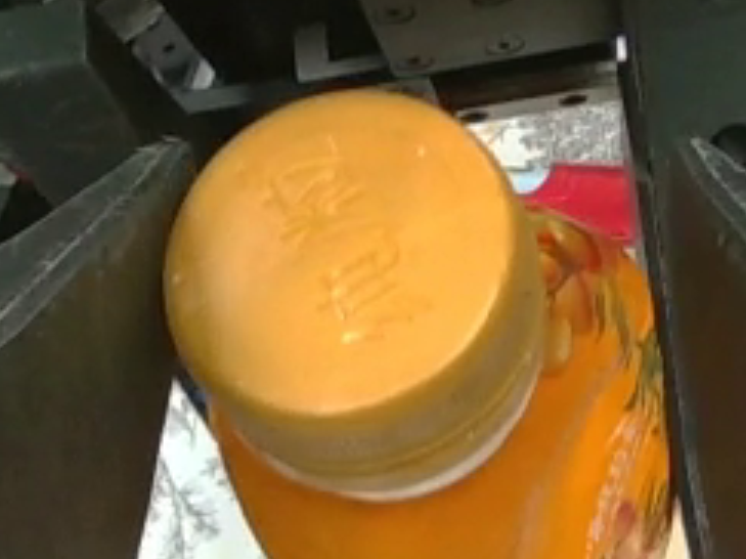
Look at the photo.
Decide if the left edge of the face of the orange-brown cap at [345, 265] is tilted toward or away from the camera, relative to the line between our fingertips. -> away from the camera
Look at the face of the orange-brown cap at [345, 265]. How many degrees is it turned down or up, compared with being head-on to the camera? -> 22 degrees up
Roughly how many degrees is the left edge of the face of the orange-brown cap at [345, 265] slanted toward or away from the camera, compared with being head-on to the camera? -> 16 degrees away from the camera
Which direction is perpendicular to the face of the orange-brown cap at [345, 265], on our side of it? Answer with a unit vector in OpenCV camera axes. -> x=-0.24, y=-0.35, z=-0.91
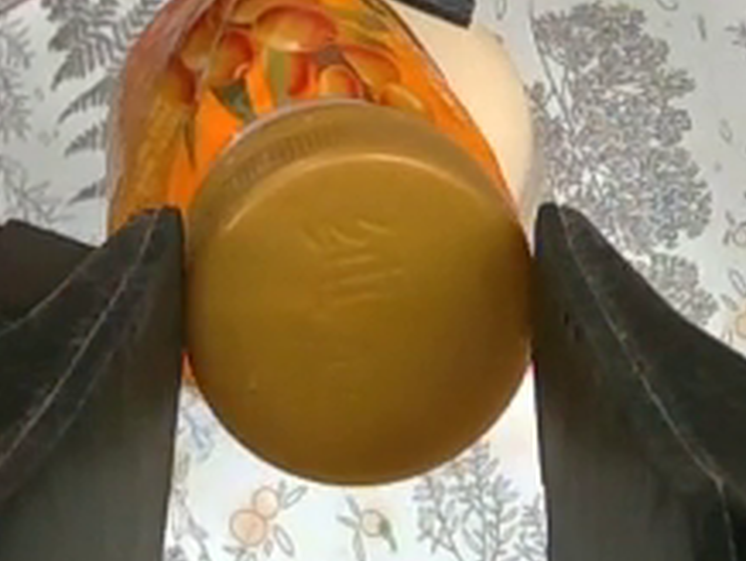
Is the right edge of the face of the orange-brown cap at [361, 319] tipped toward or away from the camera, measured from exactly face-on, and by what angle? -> 5 degrees away from the camera
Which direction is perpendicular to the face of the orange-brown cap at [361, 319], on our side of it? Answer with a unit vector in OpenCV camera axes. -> x=0.10, y=0.31, z=-0.95
